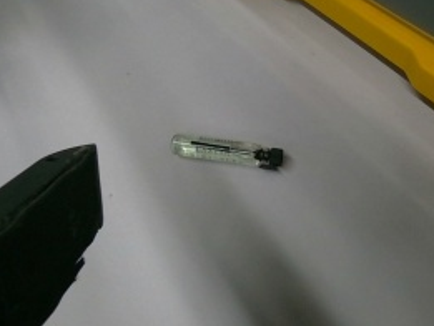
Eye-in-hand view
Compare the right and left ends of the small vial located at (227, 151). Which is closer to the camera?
Right
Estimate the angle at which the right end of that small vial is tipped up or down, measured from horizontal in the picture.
8 degrees down
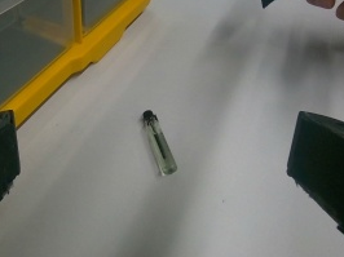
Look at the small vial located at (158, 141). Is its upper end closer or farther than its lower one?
Farther
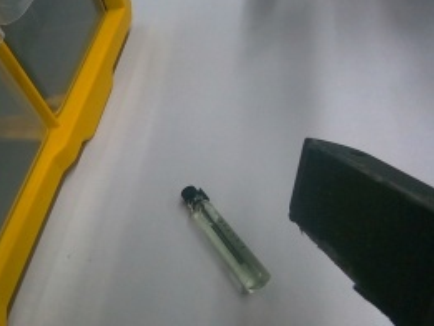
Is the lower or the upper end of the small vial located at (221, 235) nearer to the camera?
Lower
